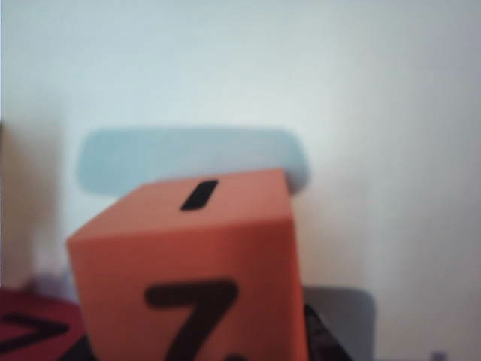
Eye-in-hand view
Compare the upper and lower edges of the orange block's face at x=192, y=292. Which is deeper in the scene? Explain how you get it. Normal (right, down, forward): [0.01, 0.22, -0.97]
Result: lower
